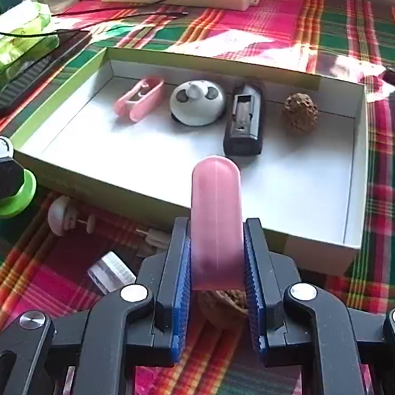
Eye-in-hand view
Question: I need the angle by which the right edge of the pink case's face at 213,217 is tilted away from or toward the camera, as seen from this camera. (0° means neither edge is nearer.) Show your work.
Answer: Normal (right, down, forward): [-0.15, -0.29, -0.95]
Result: toward by 6°

